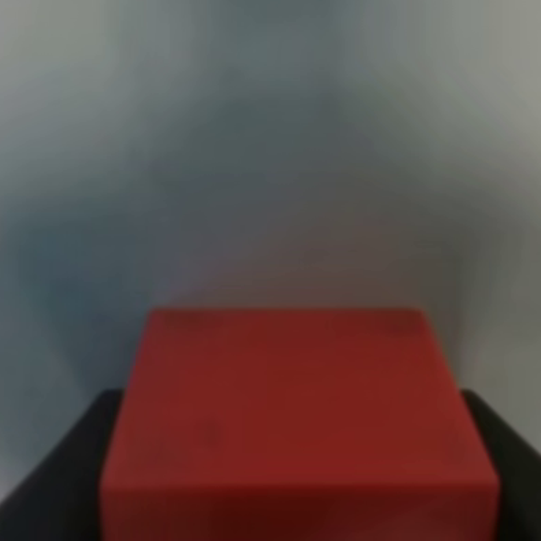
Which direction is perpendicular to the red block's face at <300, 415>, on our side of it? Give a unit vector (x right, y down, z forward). x=0.03, y=-0.86, z=-0.51
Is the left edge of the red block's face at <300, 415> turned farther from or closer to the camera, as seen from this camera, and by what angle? 4 degrees closer to the camera
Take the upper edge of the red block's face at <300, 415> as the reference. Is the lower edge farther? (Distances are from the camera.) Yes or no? no
